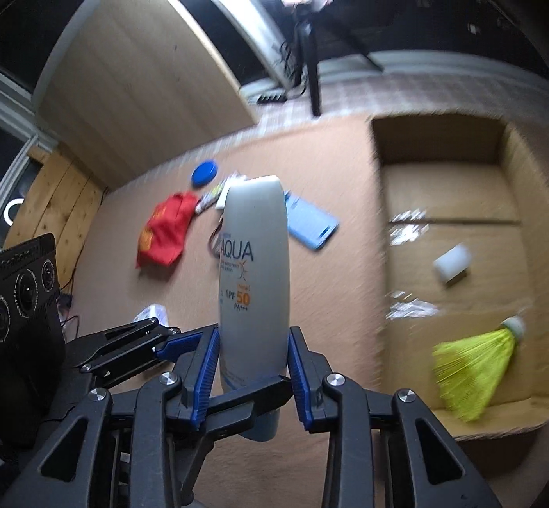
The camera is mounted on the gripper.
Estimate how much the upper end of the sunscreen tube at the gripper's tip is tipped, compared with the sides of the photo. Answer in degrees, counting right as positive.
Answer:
1
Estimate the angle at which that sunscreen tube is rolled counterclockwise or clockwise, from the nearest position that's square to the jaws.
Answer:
clockwise by 1°
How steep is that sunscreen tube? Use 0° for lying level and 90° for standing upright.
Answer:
23°
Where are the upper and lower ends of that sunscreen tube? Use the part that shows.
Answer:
(256, 175) and (252, 393)
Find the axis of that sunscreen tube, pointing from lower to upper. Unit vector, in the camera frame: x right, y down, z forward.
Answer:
x=0.02, y=-1.00, z=0.01
